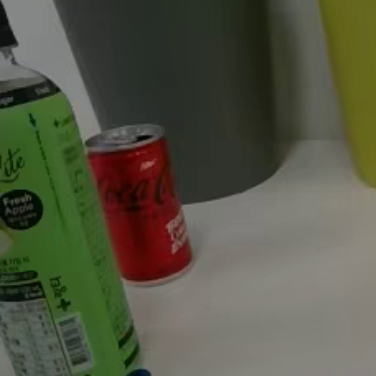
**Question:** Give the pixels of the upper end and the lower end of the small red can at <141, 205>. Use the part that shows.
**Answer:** <122, 126> and <160, 282>

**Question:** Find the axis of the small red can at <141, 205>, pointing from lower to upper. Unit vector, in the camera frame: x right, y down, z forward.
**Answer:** (-0.19, -0.92, -0.34)

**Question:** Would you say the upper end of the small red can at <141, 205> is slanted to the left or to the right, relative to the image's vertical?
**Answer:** Left.

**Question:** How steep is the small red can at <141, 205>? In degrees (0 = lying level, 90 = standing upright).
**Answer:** 89°.

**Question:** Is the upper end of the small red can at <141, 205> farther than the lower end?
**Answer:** No.

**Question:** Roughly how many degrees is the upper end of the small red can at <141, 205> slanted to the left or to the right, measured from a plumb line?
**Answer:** 1° right.

